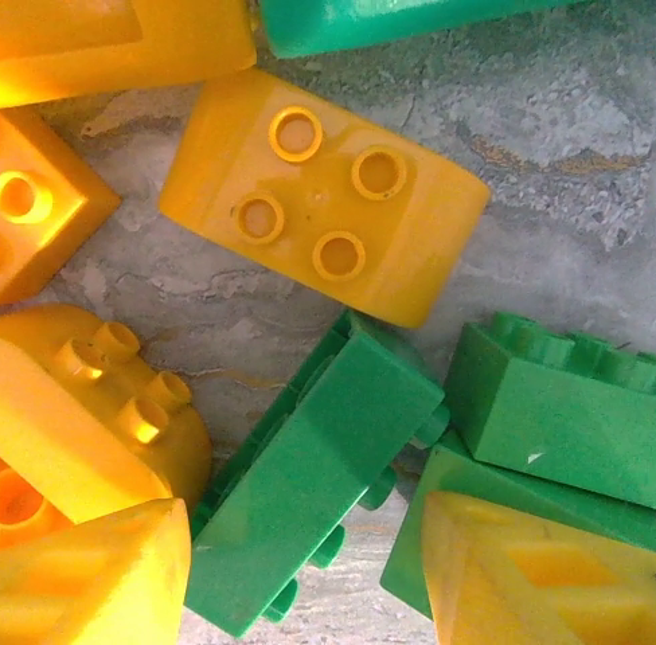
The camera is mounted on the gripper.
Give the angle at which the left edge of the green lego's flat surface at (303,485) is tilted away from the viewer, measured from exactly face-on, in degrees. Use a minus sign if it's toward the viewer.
4

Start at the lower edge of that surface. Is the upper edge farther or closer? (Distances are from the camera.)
closer

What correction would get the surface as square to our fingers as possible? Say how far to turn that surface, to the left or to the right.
turn it 4° to the right

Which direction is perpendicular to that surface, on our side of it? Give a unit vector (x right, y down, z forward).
x=-0.02, y=0.19, z=-0.98

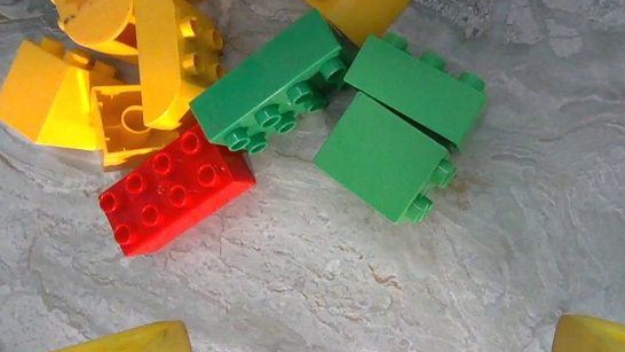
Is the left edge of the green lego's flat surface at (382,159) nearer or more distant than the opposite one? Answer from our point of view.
more distant

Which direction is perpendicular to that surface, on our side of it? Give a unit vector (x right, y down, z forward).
x=-0.36, y=-0.04, z=-0.93

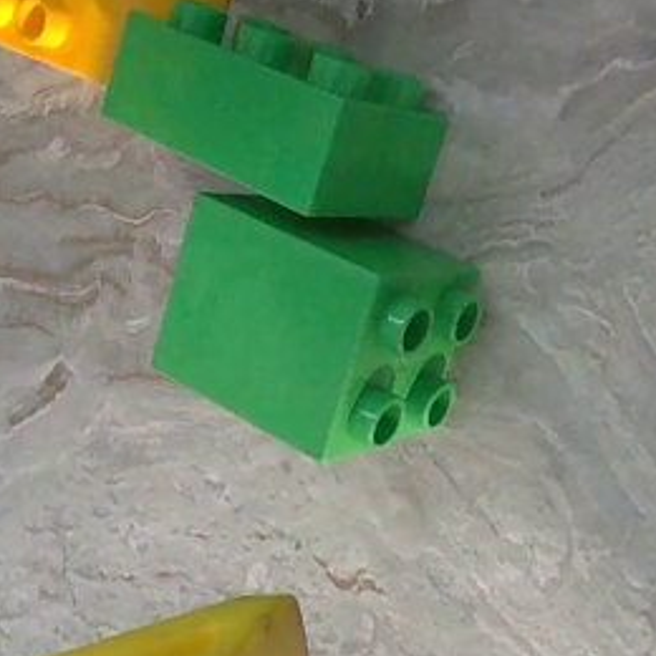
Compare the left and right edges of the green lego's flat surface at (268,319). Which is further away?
the left edge

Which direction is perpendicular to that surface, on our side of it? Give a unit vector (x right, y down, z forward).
x=-0.59, y=0.08, z=-0.80

